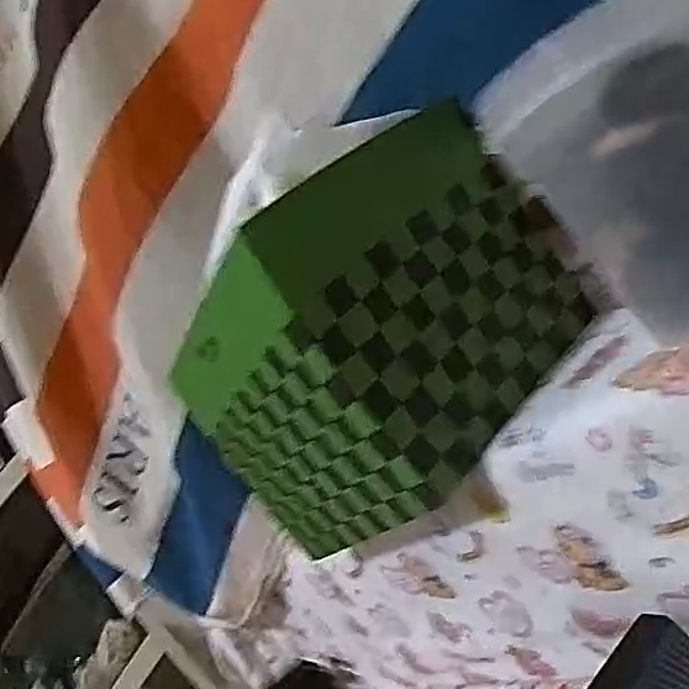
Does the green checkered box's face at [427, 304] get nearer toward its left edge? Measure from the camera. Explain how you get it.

Normal (right, down, forward): (0.38, -0.32, -0.87)
Result: yes

